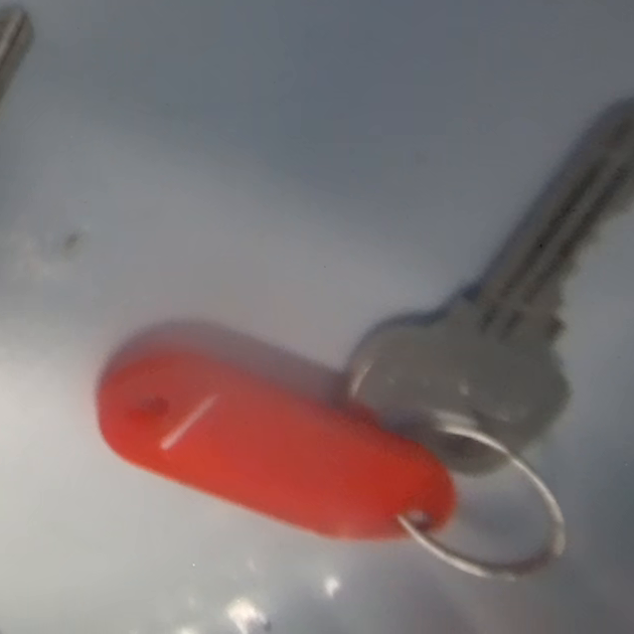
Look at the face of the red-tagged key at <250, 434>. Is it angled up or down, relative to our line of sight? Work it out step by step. Normal (right, down, forward): x=0.39, y=0.59, z=-0.71
Result: Down
